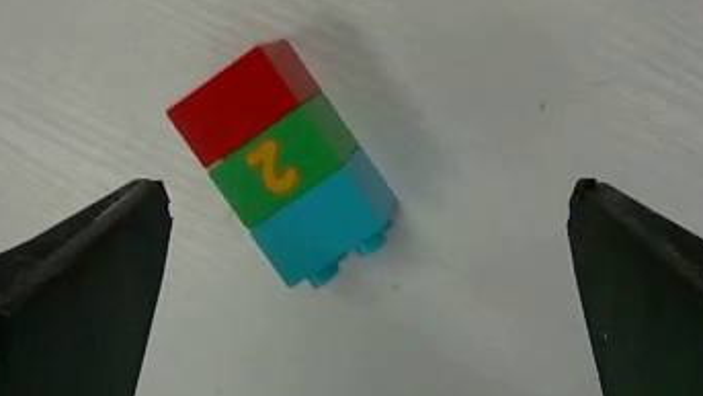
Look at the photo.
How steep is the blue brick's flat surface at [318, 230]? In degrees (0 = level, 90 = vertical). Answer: 1 degree
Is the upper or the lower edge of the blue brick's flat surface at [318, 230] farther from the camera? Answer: The lower edge
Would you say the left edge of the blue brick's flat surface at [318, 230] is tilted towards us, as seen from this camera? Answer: No
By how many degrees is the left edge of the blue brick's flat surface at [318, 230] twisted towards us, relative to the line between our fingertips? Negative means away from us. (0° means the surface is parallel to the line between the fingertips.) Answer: -6
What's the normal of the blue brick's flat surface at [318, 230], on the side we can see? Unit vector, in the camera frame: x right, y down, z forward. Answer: [-0.13, 0.25, -0.96]
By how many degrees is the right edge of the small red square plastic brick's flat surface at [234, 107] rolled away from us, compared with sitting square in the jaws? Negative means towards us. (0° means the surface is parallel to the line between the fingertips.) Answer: -7
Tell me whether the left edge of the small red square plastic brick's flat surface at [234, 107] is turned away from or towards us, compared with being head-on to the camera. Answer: Away
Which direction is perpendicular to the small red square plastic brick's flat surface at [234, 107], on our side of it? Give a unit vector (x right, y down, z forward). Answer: [-0.16, 0.22, -0.96]
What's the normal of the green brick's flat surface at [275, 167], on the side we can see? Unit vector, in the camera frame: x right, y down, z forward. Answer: [-0.15, 0.23, -0.96]
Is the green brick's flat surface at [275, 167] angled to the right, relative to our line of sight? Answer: No
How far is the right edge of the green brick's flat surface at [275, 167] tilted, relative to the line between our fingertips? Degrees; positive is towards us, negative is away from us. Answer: 7
